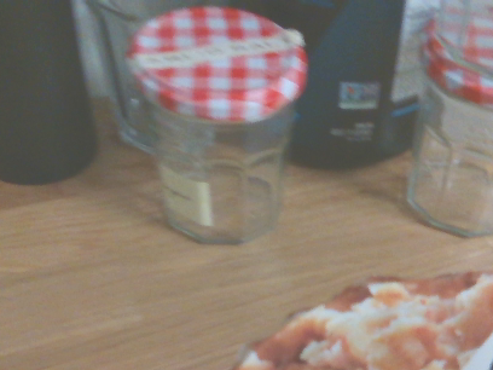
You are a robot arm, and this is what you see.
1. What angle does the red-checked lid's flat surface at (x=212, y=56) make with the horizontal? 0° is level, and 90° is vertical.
2°
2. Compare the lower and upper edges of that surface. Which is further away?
the upper edge
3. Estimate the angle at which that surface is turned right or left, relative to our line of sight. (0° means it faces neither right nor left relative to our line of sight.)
4° right
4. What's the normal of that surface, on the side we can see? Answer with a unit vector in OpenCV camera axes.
[0.06, -0.75, -0.66]
